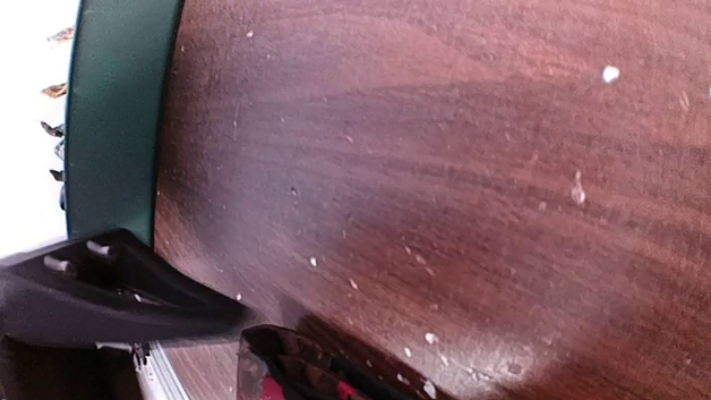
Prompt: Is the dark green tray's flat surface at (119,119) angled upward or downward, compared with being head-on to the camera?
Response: downward

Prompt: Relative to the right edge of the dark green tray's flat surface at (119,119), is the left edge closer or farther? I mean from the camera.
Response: closer

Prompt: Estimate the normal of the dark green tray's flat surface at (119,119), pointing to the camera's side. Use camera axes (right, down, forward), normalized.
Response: (0.70, 0.40, -0.59)

